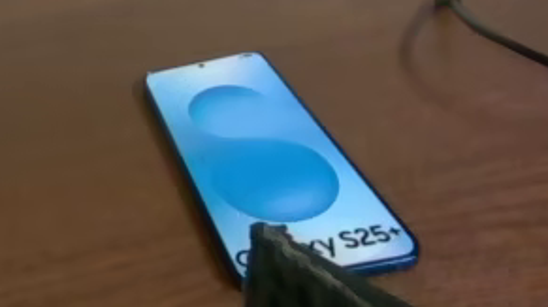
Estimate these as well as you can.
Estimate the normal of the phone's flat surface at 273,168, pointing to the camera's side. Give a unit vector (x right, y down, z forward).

(0.05, -0.73, -0.69)

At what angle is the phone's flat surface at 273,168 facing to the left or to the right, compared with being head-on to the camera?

right by 4°

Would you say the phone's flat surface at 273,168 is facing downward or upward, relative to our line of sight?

up

